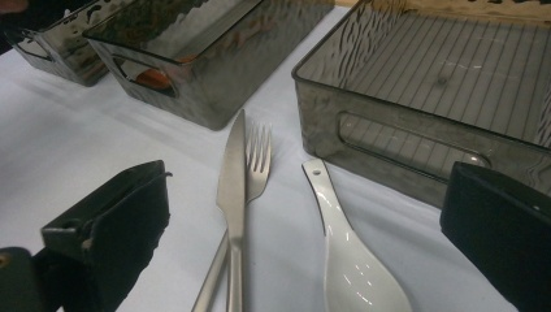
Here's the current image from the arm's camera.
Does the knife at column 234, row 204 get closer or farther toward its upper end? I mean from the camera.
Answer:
farther
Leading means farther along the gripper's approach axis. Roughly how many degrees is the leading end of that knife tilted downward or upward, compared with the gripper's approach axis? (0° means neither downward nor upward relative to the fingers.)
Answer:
36° upward
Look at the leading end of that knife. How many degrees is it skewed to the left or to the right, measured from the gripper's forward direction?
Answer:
6° to the left
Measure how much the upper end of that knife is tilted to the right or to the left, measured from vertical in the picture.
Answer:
1° to the left
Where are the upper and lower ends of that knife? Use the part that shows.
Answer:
column 234, row 109 and column 235, row 310
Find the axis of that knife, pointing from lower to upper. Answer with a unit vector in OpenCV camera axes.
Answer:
[-0.09, -0.81, 0.58]
